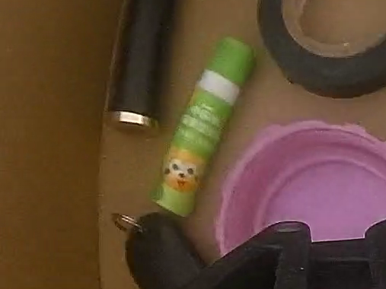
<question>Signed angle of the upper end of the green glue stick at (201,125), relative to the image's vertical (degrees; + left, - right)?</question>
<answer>-23</answer>
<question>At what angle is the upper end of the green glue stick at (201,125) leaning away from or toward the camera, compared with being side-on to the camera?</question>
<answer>Away from the camera by 2°.</answer>
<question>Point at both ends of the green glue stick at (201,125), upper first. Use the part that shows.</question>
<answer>(241,40) and (167,212)</answer>
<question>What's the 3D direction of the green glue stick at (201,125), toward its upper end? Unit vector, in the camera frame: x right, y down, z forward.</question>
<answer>x=0.43, y=-0.90, z=0.00</answer>
